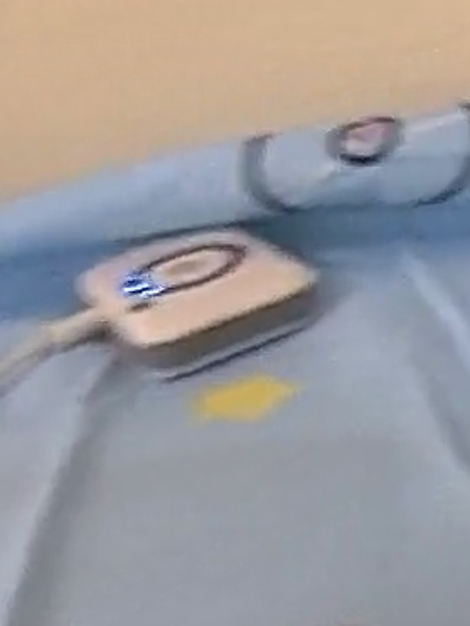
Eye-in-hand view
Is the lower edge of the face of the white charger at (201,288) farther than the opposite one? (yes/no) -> No
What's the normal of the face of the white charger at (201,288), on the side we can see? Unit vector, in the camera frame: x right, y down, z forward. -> (-0.17, -0.89, -0.43)
